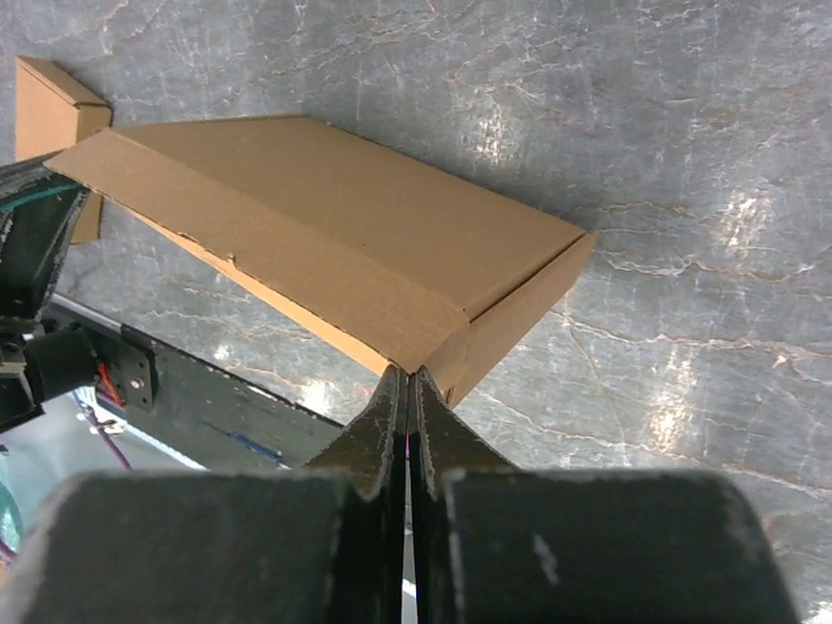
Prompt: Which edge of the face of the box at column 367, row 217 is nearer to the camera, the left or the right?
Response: The left edge

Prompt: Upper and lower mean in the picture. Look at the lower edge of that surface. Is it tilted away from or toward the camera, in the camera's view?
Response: Toward the camera

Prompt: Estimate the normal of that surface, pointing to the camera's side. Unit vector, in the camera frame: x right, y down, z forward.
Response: x=0.22, y=-0.82, z=-0.52

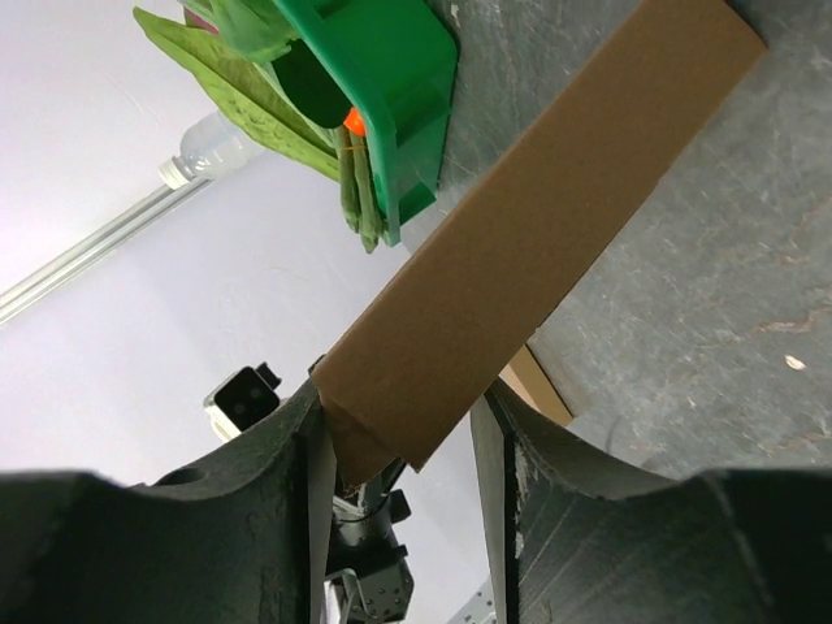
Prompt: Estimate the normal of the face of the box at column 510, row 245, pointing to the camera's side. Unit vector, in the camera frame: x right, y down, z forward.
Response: x=0.07, y=-0.04, z=-1.00

